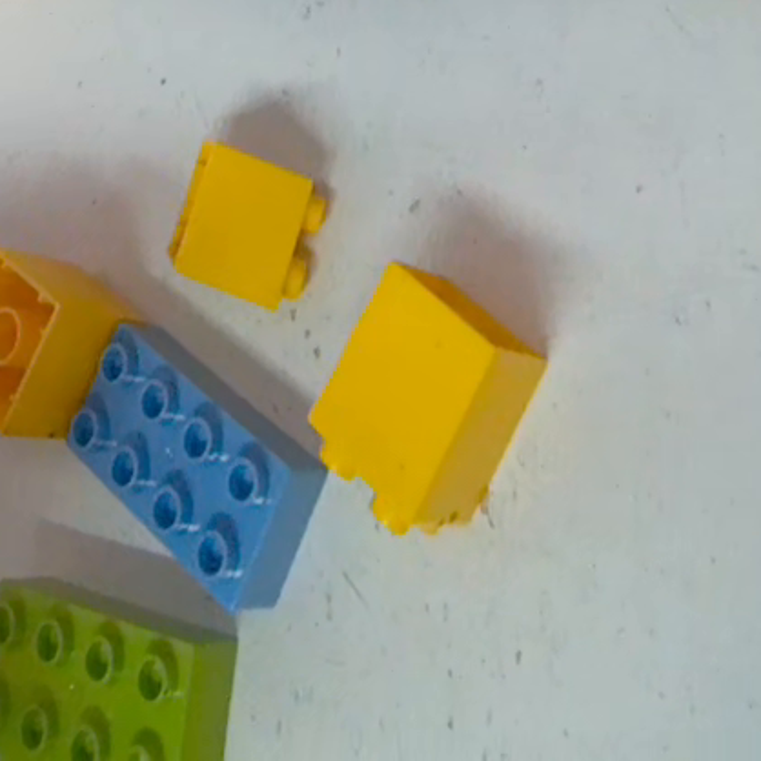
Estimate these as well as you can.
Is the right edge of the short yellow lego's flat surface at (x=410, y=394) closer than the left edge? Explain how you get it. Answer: Normal (right, down, forward): x=-0.48, y=-0.05, z=-0.88
Result: Yes
